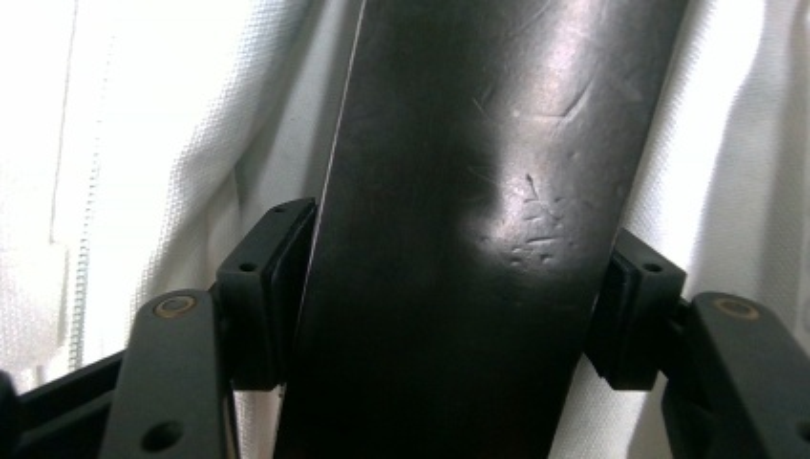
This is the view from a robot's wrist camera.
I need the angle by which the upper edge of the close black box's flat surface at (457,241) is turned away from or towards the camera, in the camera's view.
10° towards the camera.
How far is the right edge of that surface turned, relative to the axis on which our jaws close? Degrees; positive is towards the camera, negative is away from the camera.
2
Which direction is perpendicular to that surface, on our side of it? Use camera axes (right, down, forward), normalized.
[-0.03, 0.14, -0.99]
